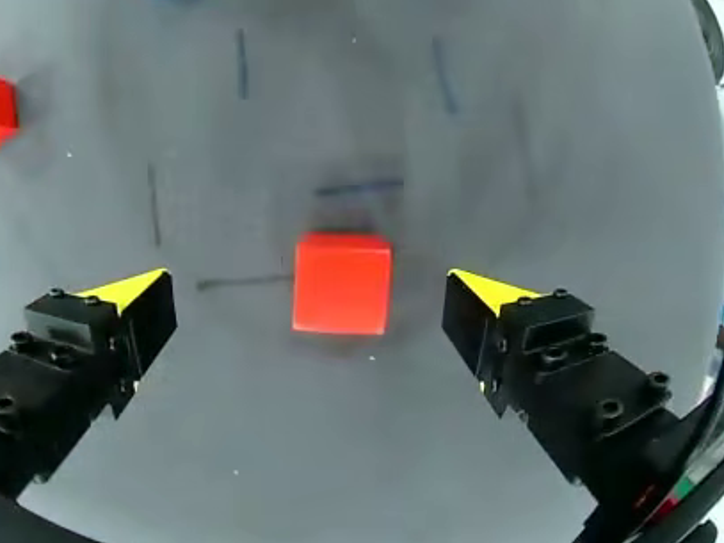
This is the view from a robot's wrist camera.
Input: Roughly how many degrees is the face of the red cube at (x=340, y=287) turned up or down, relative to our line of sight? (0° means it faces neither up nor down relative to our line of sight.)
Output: 17° down
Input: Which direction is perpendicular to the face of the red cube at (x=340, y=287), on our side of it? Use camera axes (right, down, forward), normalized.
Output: x=0.03, y=0.24, z=-0.97
